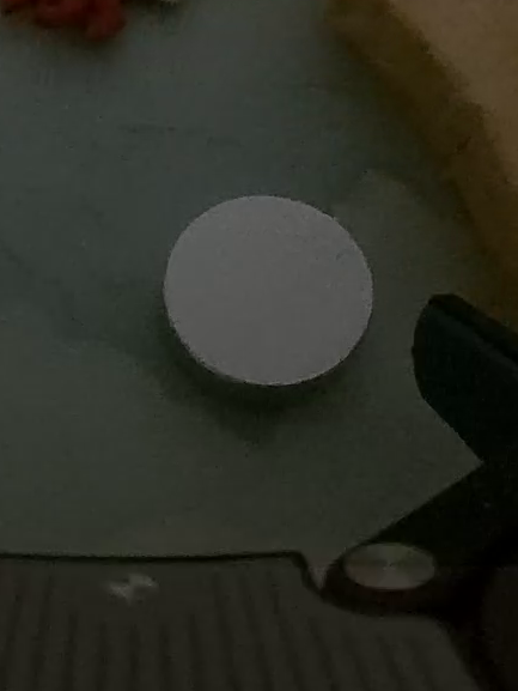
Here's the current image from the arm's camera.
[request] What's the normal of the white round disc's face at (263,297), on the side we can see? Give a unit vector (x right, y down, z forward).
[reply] [0.12, -0.33, -0.94]
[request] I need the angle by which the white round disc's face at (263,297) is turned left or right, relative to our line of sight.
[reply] right by 8°
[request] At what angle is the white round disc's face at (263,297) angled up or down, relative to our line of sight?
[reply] up by 22°
